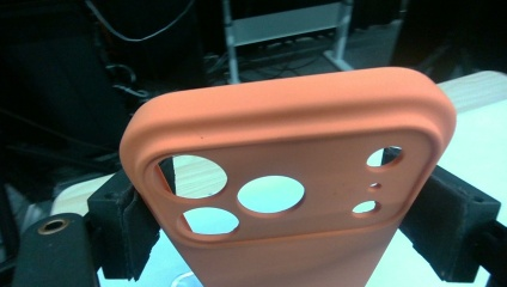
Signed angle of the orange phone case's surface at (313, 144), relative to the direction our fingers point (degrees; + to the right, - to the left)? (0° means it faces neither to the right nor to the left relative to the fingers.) 2
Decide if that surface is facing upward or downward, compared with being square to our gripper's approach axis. downward
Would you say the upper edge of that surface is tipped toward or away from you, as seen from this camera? toward me
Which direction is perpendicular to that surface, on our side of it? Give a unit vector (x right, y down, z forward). (0.04, 0.61, -0.79)
